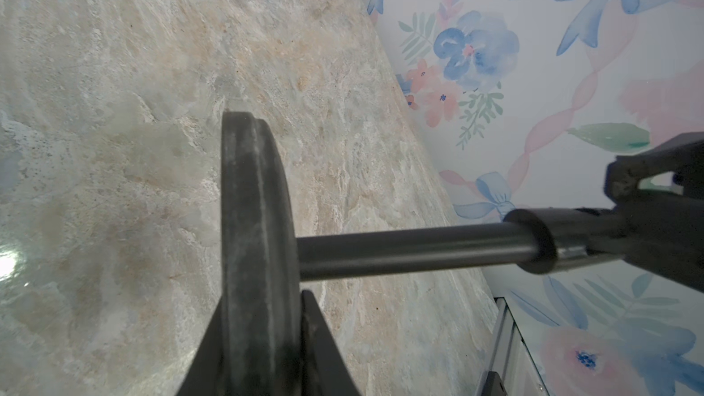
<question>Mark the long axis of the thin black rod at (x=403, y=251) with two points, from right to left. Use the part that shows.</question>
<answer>(x=537, y=240) and (x=298, y=260)</answer>
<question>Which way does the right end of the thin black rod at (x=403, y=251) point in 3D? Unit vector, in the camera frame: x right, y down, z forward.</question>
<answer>(0.93, -0.08, 0.37)</answer>
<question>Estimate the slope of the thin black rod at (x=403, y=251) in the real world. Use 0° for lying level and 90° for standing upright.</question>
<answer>35 deg</answer>
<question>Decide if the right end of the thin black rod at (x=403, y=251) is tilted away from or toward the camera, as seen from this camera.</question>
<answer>away from the camera</answer>
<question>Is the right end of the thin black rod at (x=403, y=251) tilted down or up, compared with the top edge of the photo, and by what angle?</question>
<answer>5 deg up</answer>
